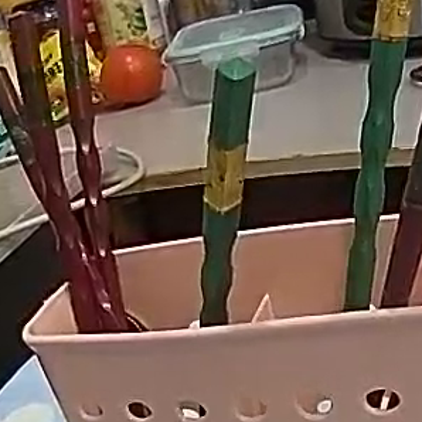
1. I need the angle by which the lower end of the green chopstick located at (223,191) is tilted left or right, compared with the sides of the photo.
5 degrees left
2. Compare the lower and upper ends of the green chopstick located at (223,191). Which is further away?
lower
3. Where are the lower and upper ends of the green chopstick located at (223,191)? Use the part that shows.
(213,326) and (237,57)
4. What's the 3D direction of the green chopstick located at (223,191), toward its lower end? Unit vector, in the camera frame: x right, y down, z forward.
(-0.03, 0.73, 0.68)
